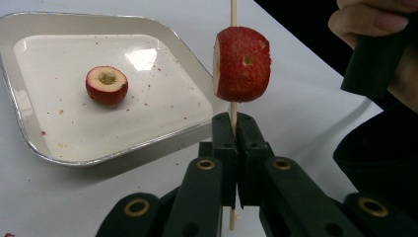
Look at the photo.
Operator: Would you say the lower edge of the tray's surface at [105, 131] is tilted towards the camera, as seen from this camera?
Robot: Yes
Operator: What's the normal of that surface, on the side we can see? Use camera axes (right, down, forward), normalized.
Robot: [0.37, -0.61, -0.70]
